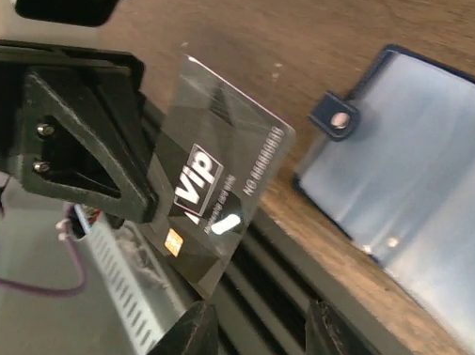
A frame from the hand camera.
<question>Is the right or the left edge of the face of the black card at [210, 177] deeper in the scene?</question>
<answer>the left edge</answer>
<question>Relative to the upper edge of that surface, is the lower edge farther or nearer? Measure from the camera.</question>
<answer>farther</answer>
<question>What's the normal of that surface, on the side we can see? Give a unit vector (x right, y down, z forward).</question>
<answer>[-0.62, 0.17, -0.76]</answer>
